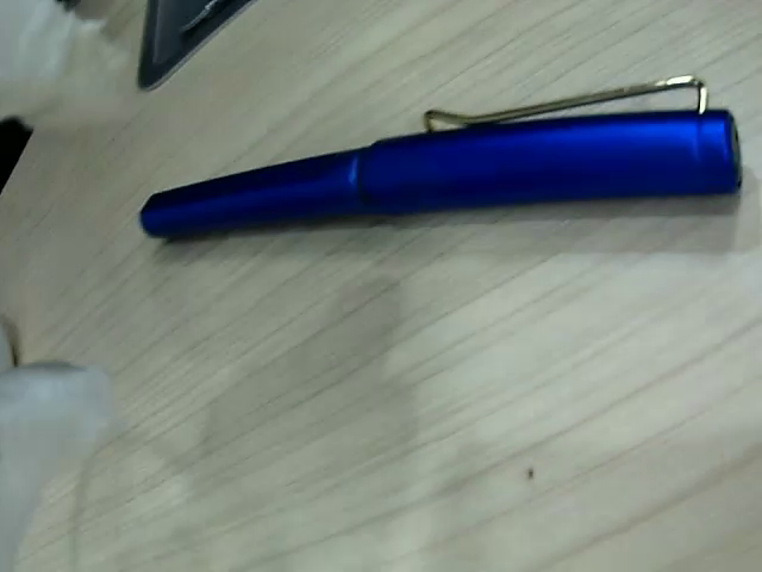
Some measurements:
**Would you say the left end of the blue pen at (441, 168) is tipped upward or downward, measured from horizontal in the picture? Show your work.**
Ends: left (142, 225); right (737, 135)
Result: Downward.

